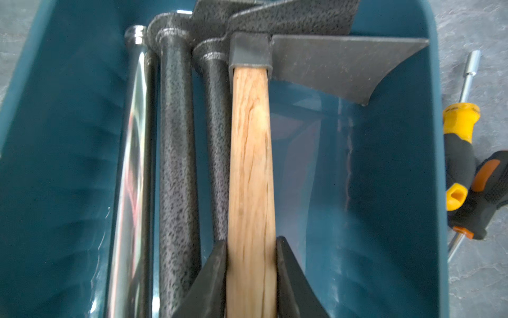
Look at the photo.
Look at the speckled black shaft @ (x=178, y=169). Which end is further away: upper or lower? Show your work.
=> Ends: lower (x=182, y=313); upper (x=173, y=34)
Axis, upper to lower (right, down, forward): (0.15, 0.96, -0.24)
Result: Upper
